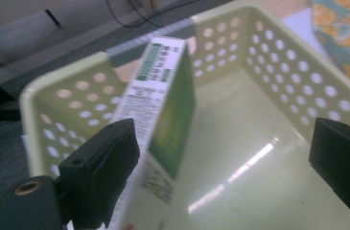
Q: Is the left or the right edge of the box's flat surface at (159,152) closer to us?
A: the left edge
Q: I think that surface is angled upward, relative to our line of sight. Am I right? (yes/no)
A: no
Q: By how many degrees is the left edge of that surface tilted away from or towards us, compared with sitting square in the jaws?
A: 78 degrees towards us
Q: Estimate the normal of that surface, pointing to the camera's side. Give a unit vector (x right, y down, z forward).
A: [0.95, 0.15, -0.29]
